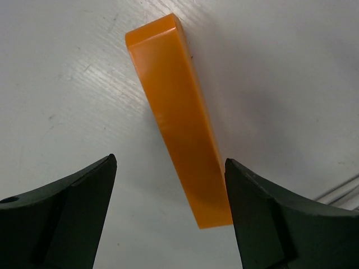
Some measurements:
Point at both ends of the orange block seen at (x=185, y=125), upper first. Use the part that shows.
(x=151, y=20) and (x=217, y=227)

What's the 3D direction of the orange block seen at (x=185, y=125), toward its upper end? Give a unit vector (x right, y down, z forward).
[-0.30, -0.88, -0.36]

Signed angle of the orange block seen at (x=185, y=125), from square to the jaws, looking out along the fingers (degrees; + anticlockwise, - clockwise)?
20

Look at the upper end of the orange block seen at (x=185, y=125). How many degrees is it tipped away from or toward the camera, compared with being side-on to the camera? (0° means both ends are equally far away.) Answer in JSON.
{"direction": "toward", "degrees": 24}

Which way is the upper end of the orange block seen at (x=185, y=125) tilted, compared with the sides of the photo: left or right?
Left.

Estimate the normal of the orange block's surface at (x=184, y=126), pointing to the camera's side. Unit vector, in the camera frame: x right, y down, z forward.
[-0.07, 0.40, -0.92]

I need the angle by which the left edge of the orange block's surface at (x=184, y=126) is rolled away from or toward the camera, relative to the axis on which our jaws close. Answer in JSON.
{"direction": "away", "degrees": 3}

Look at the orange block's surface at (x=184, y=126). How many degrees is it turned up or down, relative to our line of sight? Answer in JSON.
{"direction": "down", "degrees": 21}

